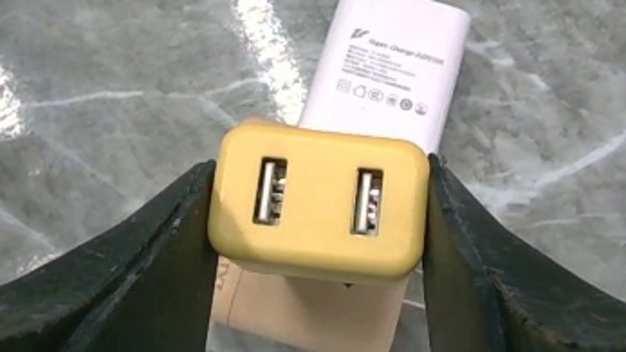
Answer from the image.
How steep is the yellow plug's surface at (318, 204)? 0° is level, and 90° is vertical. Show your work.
Normal (right, down, forward): x=-0.07, y=-0.18, z=-0.98
Up: x=-0.02, y=-0.16, z=-0.99
Result: 3 degrees.
